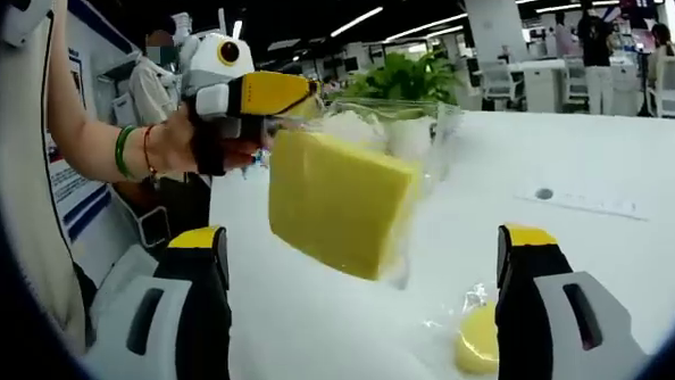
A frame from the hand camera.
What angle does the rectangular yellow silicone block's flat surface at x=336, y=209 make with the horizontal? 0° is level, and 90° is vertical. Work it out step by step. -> Normal (right, down, forward): x=-0.53, y=0.16, z=-0.84
Up: x=-0.26, y=-0.86, z=-0.43
Result: 69 degrees
